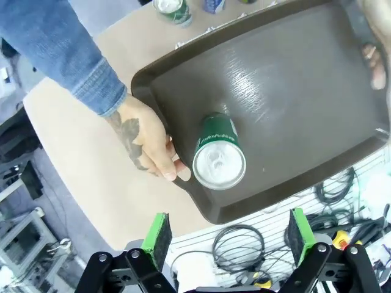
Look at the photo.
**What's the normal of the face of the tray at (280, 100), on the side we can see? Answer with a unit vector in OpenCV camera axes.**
x=-0.08, y=0.35, z=-0.93

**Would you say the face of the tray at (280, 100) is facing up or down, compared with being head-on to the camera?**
down

